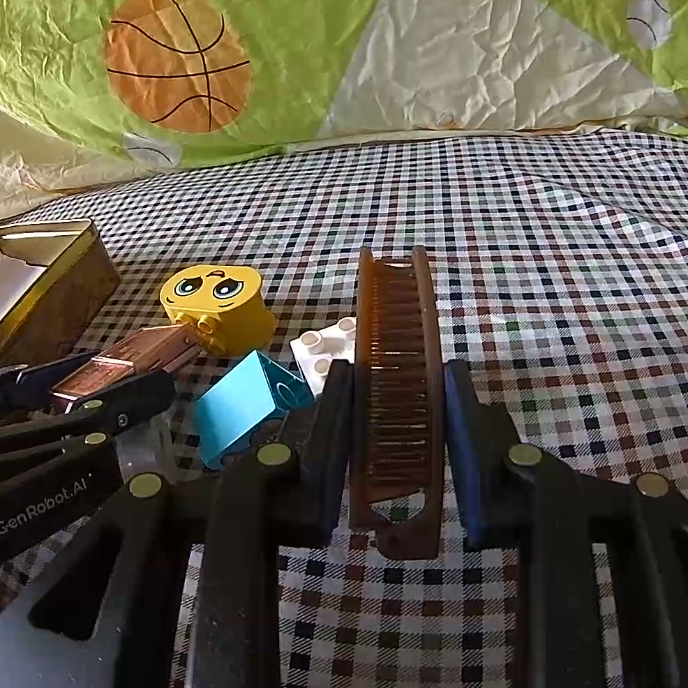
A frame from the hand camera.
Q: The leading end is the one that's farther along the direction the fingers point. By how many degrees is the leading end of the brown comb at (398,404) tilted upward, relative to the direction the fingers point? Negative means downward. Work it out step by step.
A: Ends: upper (402,246); lower (393,559)
Axis, lower to upper (right, down, forward): (0.10, -0.88, 0.47)
Fingers: (0.11, -0.44, 0.89)
Result: 35
